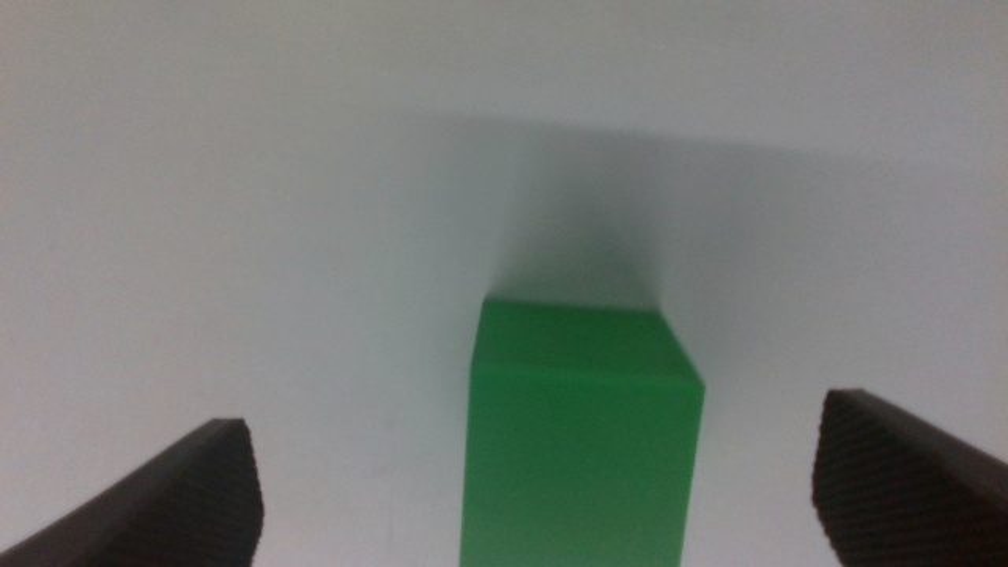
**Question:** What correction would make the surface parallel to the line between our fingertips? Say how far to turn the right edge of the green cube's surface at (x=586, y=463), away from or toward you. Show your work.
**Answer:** Normal (right, down, forward): (-0.04, 0.24, -0.97)
Line between the fingertips: (1.00, -0.04, -0.01)
Result: Turn it away from me by 2°.

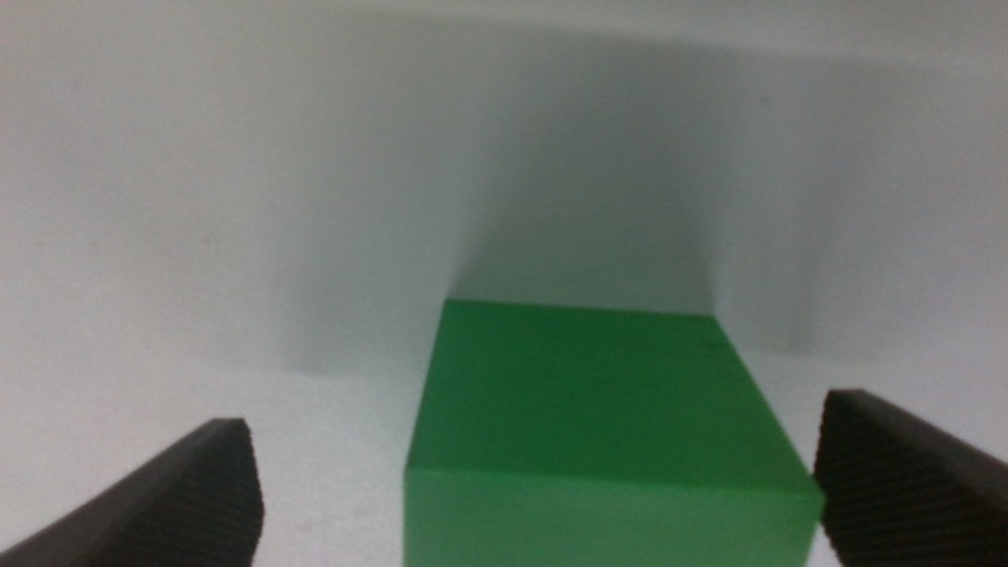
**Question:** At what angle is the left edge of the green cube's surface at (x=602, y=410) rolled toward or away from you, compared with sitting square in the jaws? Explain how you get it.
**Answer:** Normal (right, down, forward): (0.07, -0.92, -0.39)
Line between the fingertips: (1.00, -0.04, -0.01)
Result: Toward me by 6°.

